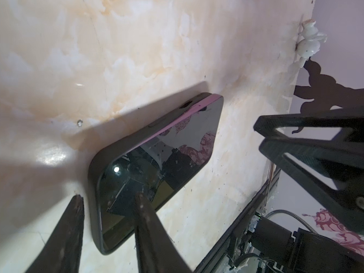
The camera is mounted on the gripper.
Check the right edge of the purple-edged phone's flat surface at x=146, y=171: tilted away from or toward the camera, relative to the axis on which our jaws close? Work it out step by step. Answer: Normal (right, down, forward): x=0.83, y=0.32, z=-0.45
Line between the fingertips: x=0.92, y=-0.04, z=0.38
Result: away
